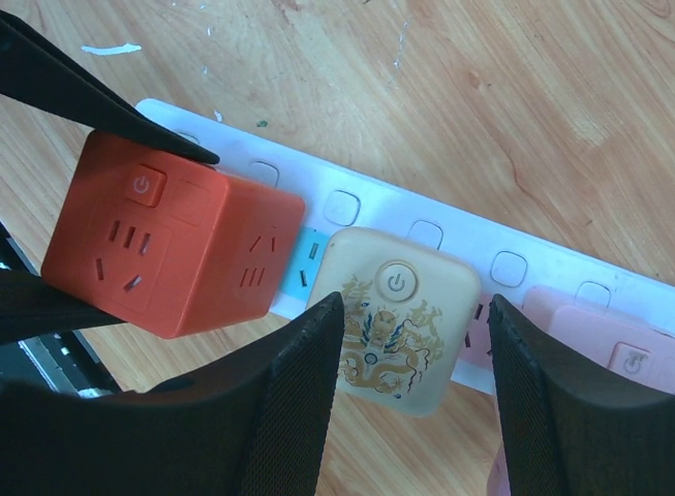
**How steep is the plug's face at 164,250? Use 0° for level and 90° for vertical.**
4 degrees

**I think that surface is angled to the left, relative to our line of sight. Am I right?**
yes

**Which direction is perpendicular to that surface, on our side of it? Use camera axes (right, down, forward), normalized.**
(-0.32, -0.01, -0.95)

